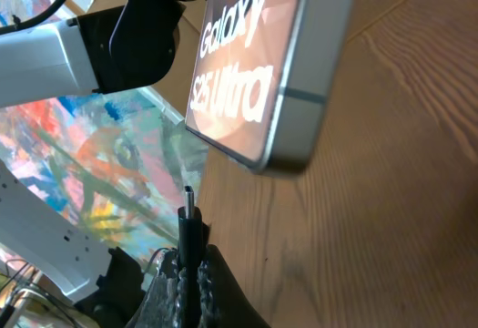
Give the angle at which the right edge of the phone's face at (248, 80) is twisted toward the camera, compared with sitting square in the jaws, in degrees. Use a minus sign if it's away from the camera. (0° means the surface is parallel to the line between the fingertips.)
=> 75
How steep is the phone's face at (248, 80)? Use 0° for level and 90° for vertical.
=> 32°.
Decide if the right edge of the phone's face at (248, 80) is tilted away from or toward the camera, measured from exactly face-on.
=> Toward the camera.
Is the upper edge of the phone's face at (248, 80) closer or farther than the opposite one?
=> Farther.
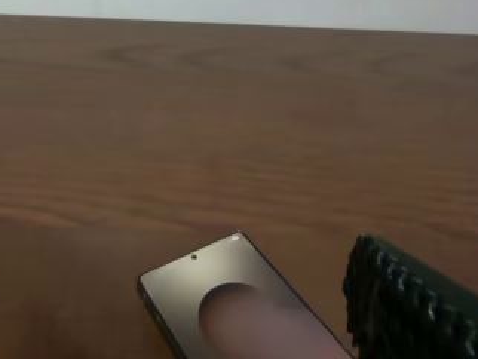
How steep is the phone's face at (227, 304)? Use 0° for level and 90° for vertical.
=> 3°.
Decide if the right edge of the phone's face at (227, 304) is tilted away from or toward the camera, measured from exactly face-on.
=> Away from the camera.
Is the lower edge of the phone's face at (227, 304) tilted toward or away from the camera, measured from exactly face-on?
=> Toward the camera.
